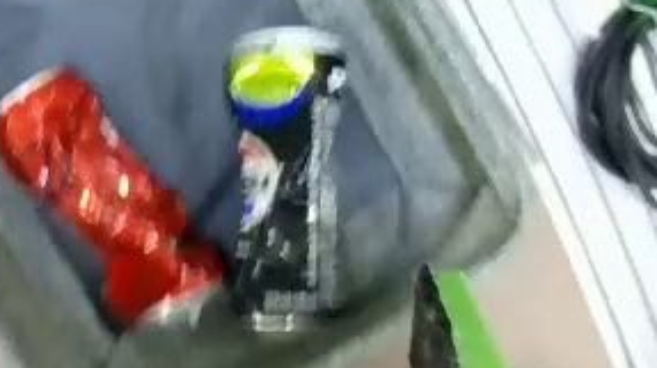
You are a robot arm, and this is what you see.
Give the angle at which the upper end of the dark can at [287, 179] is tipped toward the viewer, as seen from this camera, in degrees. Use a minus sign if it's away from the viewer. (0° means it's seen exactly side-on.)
-7
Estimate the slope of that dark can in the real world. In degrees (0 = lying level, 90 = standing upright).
6 deg
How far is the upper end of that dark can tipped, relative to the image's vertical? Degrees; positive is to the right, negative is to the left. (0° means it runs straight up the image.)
-1
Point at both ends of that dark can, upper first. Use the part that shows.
[284, 28] and [287, 330]
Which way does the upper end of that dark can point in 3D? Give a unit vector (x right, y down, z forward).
(-0.02, -0.99, 0.10)
